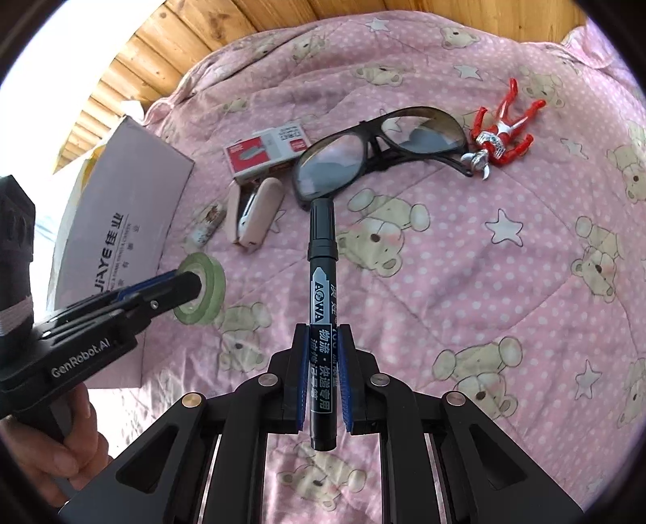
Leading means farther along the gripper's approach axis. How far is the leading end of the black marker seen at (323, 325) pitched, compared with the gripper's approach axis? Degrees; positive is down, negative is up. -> -57
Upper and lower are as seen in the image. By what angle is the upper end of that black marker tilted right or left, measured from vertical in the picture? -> 0 deg
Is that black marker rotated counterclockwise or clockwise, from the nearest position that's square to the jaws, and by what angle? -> 0 deg
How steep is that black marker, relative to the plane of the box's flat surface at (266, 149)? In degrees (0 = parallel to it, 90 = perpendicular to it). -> 7 deg
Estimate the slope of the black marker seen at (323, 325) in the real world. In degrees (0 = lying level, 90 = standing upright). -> 3 deg
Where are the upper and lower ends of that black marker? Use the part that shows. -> (322, 198) and (322, 450)
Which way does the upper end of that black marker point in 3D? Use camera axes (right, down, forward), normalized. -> [0.00, -0.95, 0.32]
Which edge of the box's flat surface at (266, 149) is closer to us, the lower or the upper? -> lower
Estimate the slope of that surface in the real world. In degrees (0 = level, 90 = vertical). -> 30 deg
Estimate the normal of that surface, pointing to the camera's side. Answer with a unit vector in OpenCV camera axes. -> [0.14, -0.20, -0.97]
